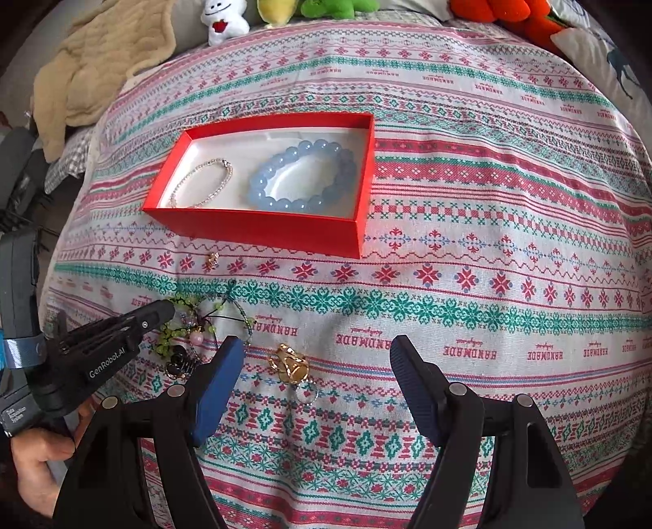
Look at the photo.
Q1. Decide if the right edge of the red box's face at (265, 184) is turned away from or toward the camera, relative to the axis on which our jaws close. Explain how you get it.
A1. Normal (right, down, forward): (-0.18, -0.27, -0.95)
Line between the fingertips: (1.00, 0.00, 0.03)
Result: Toward the camera

